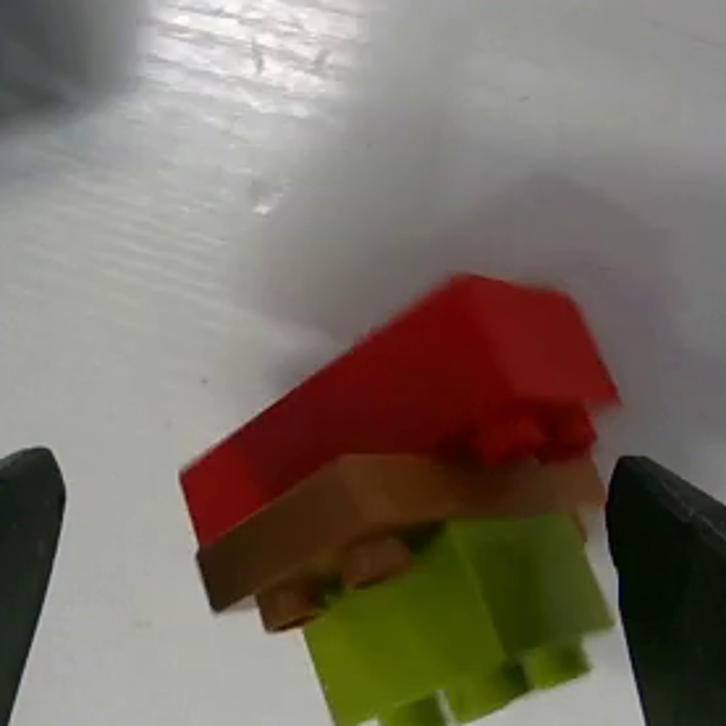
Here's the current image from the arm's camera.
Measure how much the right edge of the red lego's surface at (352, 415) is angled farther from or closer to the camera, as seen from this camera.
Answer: 36° closer
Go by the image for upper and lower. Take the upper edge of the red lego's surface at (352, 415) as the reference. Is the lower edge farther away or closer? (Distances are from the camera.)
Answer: Closer
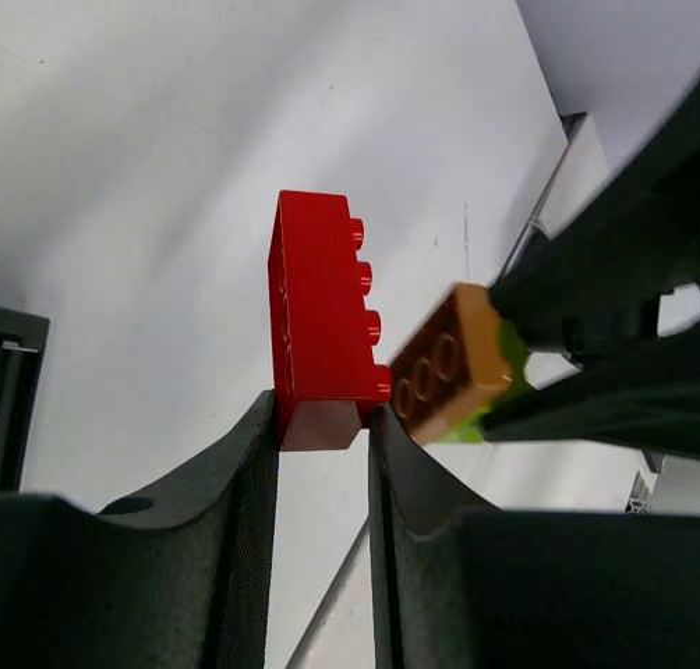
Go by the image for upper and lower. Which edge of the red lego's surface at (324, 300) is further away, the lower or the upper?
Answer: Upper
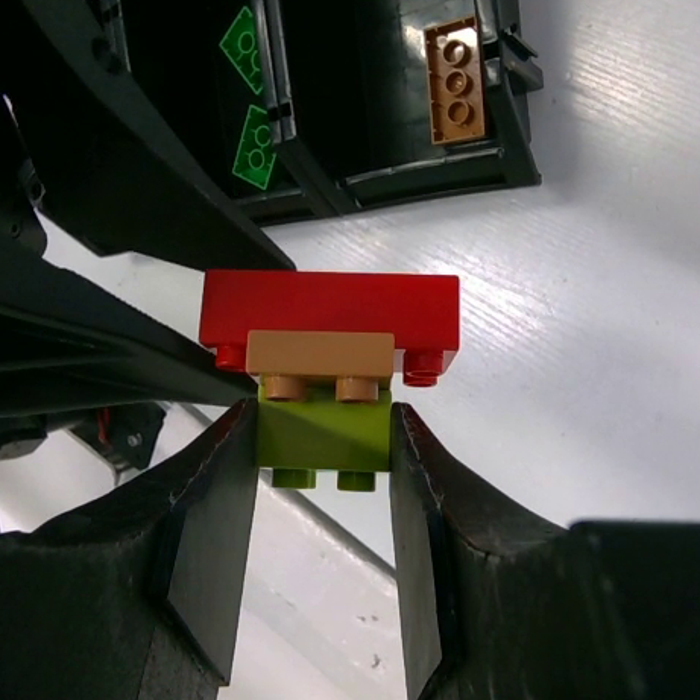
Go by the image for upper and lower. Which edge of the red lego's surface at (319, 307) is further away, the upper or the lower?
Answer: Upper
